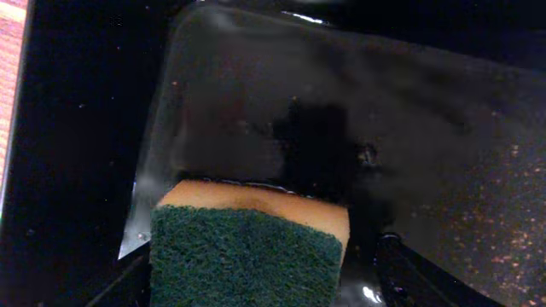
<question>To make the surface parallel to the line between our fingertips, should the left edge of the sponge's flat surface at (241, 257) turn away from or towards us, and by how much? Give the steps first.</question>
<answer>Normal (right, down, forward): [-0.09, 0.09, -0.99]
Line between the fingertips: [1.00, 0.01, -0.01]
Result: Turn it 5 deg towards us.</answer>
